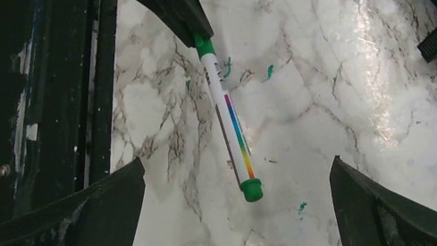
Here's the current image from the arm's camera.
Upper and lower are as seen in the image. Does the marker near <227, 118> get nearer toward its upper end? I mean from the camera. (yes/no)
No.
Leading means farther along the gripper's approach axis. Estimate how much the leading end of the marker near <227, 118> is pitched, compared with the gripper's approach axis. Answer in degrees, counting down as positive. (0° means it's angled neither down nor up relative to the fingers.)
-4
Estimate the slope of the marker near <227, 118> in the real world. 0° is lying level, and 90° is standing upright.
16°.
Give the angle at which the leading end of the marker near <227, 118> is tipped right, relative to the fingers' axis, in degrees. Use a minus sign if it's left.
-16
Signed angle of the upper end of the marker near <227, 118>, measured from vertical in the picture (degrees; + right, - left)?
-18
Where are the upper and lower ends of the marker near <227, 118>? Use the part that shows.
<199, 33> and <254, 201>
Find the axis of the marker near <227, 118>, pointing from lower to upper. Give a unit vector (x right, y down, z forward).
x=-0.23, y=-0.77, z=0.60
